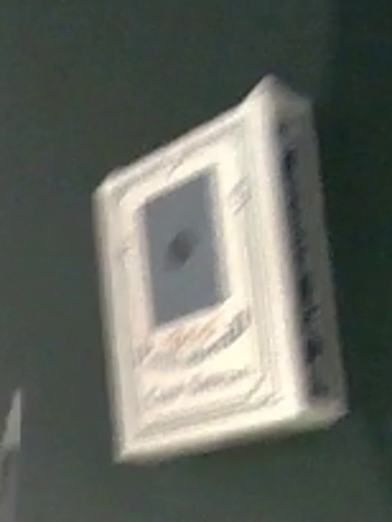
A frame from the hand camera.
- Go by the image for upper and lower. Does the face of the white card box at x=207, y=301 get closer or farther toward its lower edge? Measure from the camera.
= closer
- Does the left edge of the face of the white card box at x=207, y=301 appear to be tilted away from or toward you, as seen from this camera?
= away
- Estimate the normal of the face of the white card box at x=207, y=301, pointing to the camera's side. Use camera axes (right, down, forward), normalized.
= x=-0.66, y=-0.16, z=-0.74
